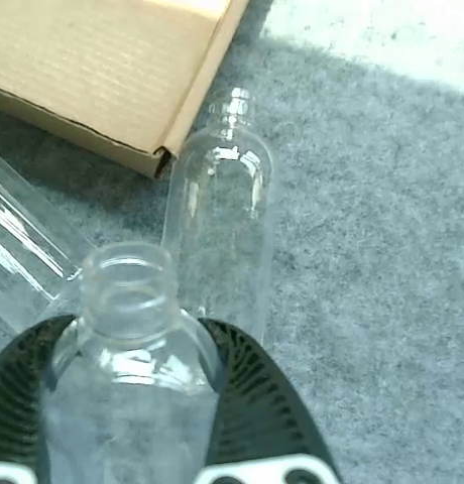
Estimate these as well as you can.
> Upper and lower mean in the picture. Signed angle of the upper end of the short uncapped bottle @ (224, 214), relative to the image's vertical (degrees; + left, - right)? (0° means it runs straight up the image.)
-1
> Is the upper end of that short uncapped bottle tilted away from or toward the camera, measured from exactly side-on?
away from the camera
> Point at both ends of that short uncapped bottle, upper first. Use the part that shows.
(227, 87) and (222, 337)
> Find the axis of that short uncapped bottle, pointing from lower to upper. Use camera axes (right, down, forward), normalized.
x=0.02, y=-0.99, z=0.10
